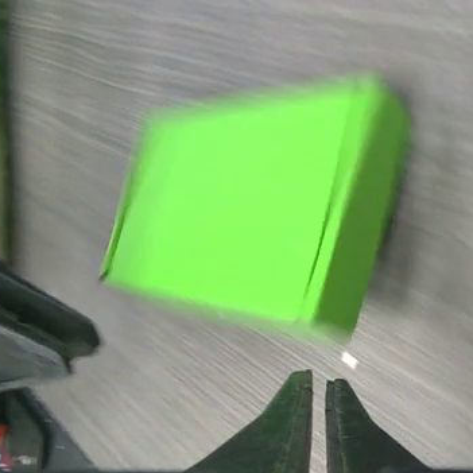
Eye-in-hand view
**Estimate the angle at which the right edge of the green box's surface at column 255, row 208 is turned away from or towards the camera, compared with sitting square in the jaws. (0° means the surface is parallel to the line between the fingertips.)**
35° towards

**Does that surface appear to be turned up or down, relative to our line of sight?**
Up

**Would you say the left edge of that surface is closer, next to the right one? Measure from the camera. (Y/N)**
N

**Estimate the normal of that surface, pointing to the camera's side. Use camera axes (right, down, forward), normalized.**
[-0.69, -0.34, -0.64]

